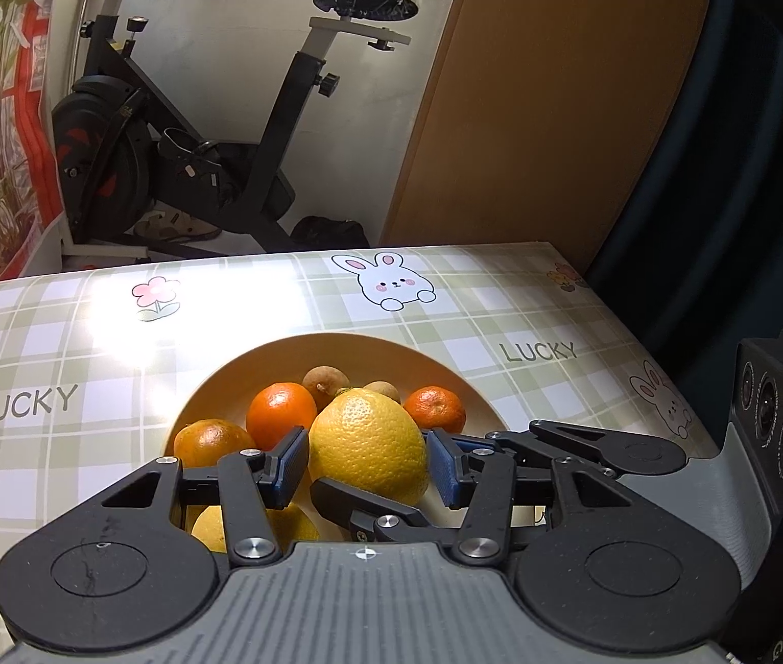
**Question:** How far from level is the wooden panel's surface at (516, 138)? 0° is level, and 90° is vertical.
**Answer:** 89 deg.

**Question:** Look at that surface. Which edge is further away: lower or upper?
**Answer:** The lower edge.

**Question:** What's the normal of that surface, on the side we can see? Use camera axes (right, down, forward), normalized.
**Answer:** [-0.08, 0.68, -0.73]

